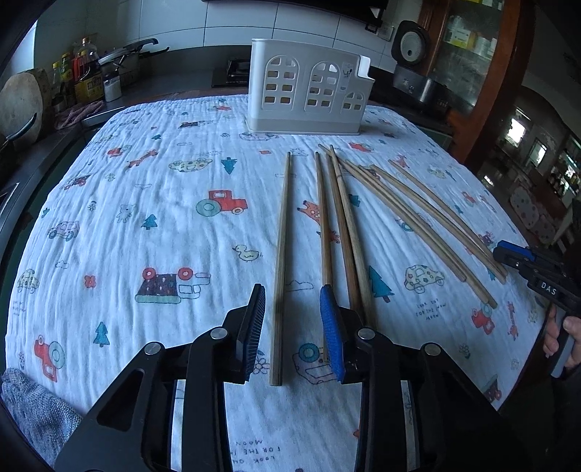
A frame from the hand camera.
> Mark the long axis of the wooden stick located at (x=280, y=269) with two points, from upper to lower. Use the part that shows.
(x=287, y=152) and (x=274, y=386)
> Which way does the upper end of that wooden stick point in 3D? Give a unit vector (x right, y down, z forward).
[0.02, -0.76, 0.65]
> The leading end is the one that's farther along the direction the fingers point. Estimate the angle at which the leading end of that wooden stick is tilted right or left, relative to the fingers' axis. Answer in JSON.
{"direction": "right", "degrees": 1}
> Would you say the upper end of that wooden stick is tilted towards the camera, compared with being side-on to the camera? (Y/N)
N
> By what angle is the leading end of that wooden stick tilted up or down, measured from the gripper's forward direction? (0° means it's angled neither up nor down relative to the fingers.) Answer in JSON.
{"direction": "up", "degrees": 34}
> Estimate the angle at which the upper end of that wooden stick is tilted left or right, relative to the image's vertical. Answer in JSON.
{"direction": "right", "degrees": 3}
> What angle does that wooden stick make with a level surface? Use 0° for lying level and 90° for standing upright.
0 degrees
